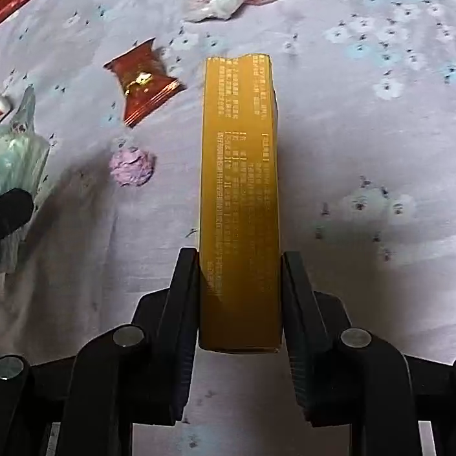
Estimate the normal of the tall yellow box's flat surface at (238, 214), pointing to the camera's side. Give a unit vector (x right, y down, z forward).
[0.03, -0.25, -0.97]

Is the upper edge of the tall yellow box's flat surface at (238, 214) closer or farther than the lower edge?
Farther

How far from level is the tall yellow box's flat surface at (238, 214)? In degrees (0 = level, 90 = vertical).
20 deg

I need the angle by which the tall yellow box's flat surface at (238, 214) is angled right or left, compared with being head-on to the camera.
Right by 3 deg

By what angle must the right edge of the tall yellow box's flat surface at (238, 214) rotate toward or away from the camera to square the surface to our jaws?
Turn it toward the camera by 2 deg

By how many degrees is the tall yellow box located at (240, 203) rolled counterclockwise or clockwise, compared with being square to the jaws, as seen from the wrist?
0 deg

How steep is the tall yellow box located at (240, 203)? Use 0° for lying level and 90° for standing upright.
7 deg

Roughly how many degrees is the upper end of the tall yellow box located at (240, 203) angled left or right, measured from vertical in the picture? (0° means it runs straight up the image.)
0 deg

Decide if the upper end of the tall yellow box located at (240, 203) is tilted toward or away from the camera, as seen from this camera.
Away from the camera

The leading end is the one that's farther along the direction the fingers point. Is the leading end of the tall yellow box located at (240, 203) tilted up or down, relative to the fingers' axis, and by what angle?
Up by 51 deg

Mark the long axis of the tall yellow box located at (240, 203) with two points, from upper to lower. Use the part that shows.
(240, 54) and (240, 352)

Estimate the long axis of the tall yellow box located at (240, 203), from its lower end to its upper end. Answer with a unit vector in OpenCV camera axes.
[0.01, -0.97, 0.25]

